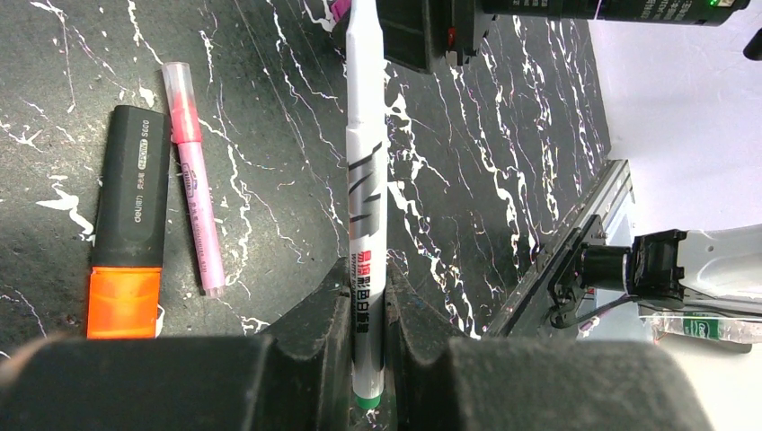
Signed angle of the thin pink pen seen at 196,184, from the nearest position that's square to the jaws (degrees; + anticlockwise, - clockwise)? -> 11
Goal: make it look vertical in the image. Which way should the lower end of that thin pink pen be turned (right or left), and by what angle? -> turn it left by 10 degrees
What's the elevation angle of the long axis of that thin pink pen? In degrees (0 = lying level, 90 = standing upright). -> 0 degrees
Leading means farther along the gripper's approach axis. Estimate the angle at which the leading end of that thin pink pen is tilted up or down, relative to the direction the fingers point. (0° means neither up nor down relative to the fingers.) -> up by 46 degrees
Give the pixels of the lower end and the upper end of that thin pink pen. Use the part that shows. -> 217,297 and 173,62
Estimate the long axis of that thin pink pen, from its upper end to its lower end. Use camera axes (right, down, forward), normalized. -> x=0.13, y=0.99, z=0.11
